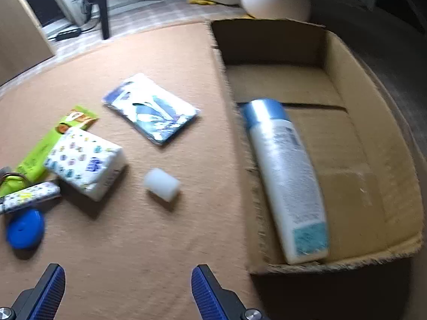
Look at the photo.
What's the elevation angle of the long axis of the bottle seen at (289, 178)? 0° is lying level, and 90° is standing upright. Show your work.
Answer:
Ends: lower (308, 262); upper (257, 98)
Axis, upper to lower (right, down, forward): (0.16, 0.82, -0.55)
Up: (0.03, -0.50, -0.86)
Result: 4°.
